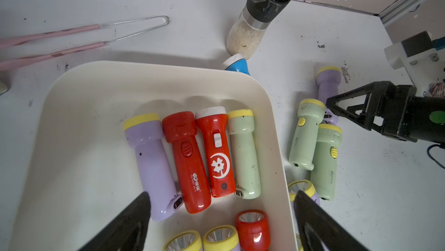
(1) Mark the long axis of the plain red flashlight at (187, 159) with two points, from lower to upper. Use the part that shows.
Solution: (199, 212) and (177, 112)
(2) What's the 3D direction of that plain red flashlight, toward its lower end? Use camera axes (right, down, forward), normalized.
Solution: [0.28, 0.96, -0.07]
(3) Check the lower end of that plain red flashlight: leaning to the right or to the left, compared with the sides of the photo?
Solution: Right
